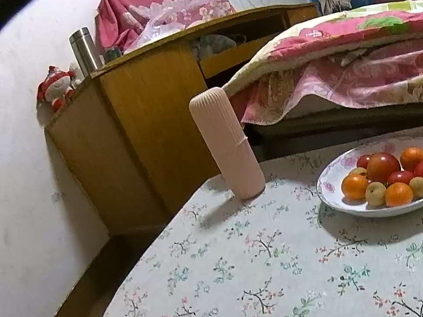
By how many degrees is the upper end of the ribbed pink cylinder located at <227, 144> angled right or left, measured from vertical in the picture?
25° left
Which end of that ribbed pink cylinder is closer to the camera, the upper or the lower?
The upper end
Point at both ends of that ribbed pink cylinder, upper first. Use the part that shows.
<204, 91> and <252, 197>
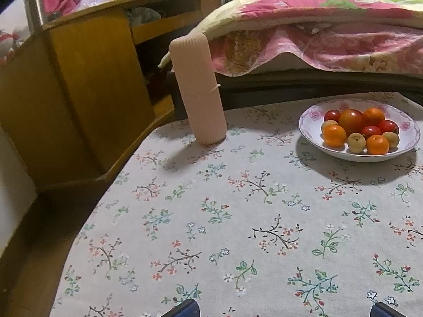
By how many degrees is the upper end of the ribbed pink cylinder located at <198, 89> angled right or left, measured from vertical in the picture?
16° left
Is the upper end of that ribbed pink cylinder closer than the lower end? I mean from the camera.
Yes
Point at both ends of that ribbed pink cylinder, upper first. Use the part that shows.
<183, 36> and <215, 142>
